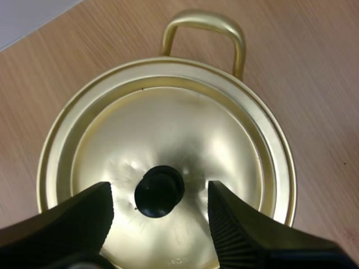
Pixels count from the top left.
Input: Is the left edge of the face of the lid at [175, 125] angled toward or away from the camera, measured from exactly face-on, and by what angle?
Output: Away by 7°
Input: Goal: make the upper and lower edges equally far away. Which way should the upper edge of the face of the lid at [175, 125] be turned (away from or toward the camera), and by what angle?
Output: Turn it toward the camera by 5°
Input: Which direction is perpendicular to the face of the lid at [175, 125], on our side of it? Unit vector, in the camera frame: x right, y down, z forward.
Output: (-0.10, -0.05, -0.99)
